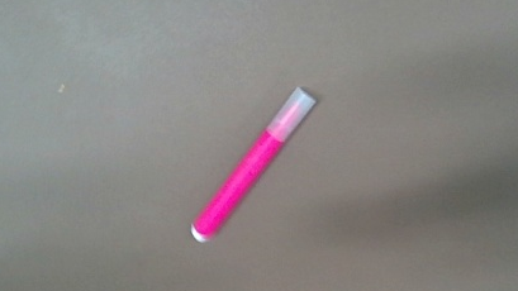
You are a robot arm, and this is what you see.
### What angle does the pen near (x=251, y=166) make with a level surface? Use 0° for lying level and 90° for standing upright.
3 degrees.

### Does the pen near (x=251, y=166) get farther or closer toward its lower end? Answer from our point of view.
Farther.

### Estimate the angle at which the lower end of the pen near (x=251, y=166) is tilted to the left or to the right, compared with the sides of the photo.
Left by 37 degrees.

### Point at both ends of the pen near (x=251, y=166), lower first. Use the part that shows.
(x=196, y=239) and (x=307, y=92)

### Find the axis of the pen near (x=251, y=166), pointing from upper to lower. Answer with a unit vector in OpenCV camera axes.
x=-0.59, y=0.78, z=0.20

